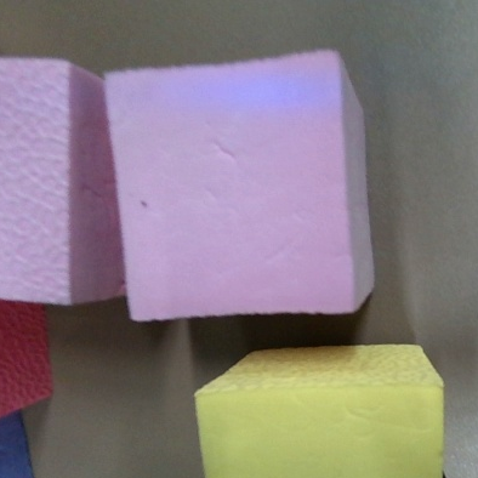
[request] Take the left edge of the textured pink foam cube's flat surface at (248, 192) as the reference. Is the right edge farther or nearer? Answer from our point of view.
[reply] nearer
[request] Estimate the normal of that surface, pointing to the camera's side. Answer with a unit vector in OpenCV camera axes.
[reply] [-0.34, -0.01, -0.94]
